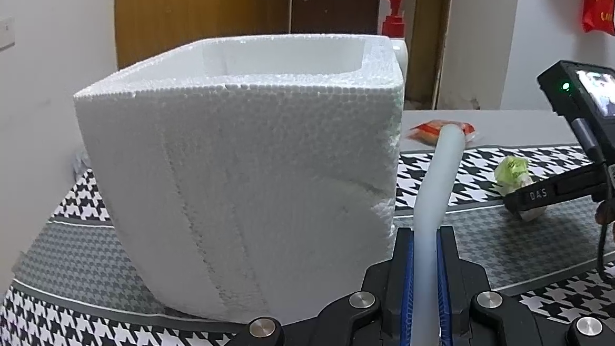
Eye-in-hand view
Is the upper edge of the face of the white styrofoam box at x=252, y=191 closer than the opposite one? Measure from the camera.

yep

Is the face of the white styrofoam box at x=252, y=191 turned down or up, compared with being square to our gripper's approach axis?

down

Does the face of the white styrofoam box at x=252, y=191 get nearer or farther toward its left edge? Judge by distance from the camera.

farther

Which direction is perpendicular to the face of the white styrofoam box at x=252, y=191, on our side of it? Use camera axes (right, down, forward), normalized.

x=-0.15, y=0.51, z=-0.84

